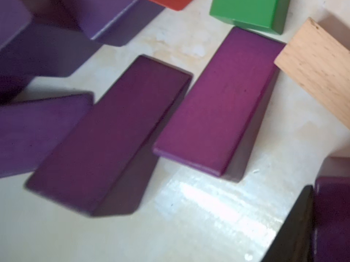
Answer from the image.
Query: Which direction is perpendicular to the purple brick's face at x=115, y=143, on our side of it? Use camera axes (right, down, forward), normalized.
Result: [-0.47, -0.26, -0.84]
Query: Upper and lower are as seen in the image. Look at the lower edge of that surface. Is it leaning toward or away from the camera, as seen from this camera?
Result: Toward the camera.
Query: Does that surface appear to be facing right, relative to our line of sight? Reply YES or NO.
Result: NO
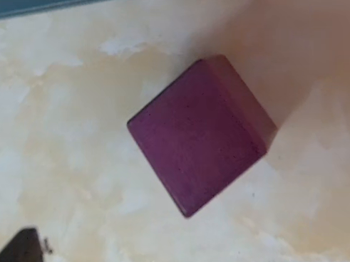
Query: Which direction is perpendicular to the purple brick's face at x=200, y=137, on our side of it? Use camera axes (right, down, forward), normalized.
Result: [-0.28, 0.17, -0.94]
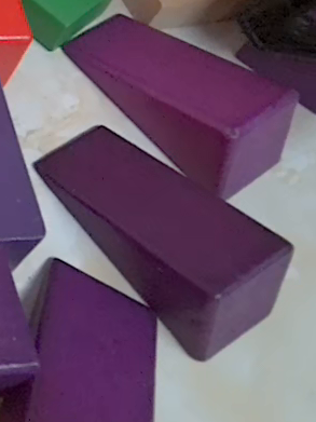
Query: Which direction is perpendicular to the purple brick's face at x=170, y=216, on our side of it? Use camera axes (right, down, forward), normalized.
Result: [0.05, -0.57, -0.82]
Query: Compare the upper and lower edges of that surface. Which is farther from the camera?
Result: The upper edge.
